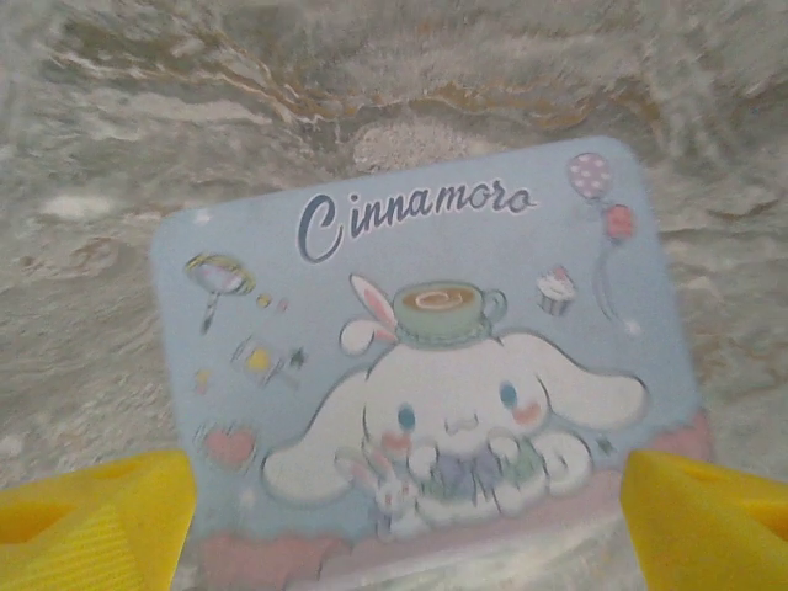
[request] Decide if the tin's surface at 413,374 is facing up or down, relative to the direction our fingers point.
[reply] Up
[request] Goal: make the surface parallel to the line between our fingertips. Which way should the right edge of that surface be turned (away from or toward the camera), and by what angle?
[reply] Turn it toward the camera by 5 deg
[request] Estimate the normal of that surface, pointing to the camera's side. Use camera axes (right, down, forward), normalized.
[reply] x=0.06, y=-0.11, z=-0.99
